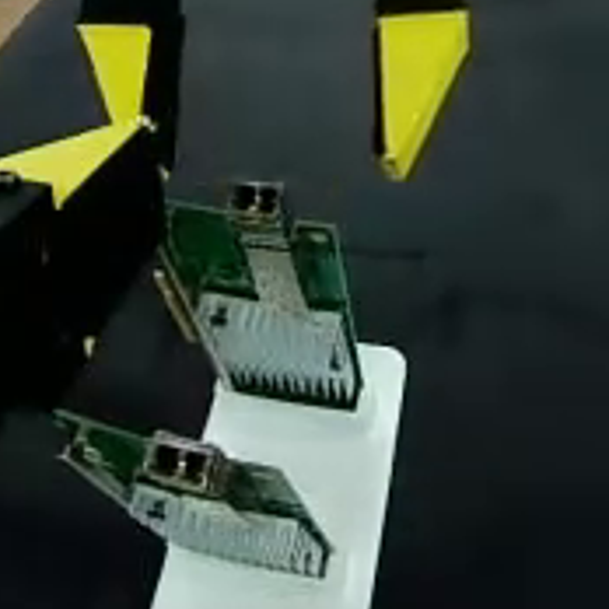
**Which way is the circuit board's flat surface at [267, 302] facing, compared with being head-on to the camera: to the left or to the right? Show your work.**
Normal (right, down, forward): [-0.19, 0.85, -0.50]
Result: left

